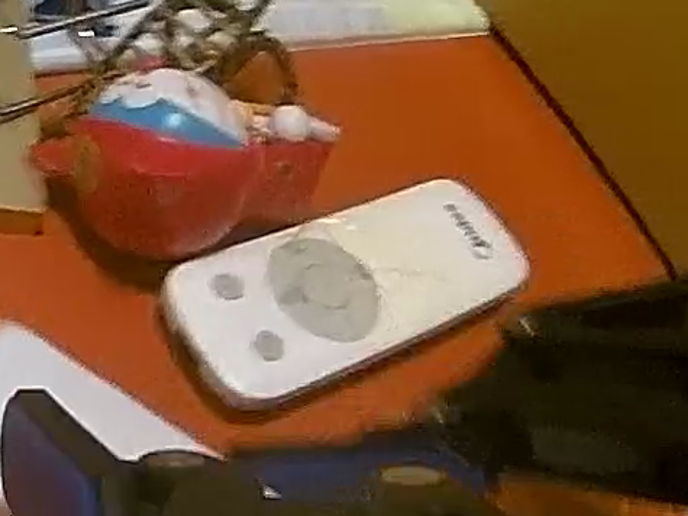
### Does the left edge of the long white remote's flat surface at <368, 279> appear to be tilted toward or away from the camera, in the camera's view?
toward the camera

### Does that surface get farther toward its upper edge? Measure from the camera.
yep

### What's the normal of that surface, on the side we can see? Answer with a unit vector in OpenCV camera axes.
(0.42, -0.63, -0.65)

